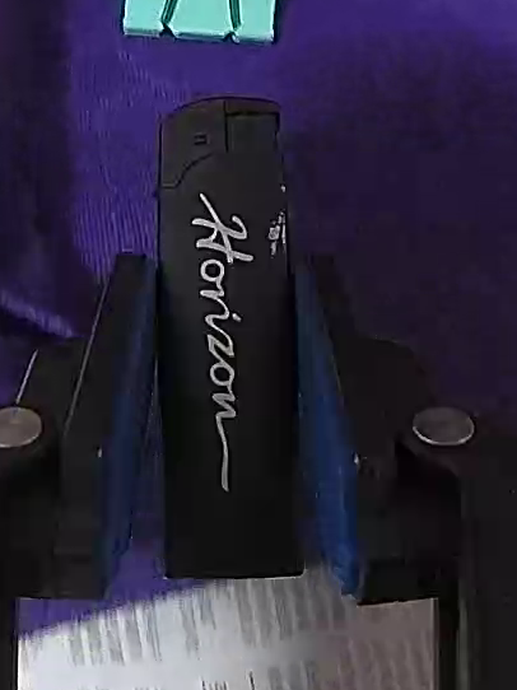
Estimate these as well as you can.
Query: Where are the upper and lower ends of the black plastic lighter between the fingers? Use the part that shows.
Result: (x=217, y=98) and (x=230, y=577)
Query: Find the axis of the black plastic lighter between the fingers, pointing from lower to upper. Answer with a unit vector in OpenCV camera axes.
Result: (-0.04, -0.98, 0.20)
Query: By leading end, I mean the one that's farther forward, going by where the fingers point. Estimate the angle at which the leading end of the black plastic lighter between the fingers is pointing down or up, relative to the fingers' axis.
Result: Up by 44°
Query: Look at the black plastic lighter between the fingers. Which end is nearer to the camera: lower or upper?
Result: Lower
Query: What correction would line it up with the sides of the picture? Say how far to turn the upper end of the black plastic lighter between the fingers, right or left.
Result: Turn it right by 1°
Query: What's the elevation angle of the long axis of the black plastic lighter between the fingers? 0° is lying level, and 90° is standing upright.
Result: 3°
